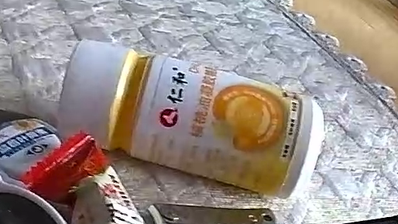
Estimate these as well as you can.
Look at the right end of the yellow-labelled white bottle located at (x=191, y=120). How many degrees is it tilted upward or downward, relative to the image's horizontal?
Down by 17 degrees.
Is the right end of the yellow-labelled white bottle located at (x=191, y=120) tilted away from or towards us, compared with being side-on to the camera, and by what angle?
0 degrees.
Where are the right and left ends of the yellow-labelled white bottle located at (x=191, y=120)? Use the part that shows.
(x=317, y=161) and (x=63, y=84)
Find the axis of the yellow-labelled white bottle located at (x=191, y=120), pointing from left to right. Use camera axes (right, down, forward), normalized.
[0.96, 0.28, 0.01]
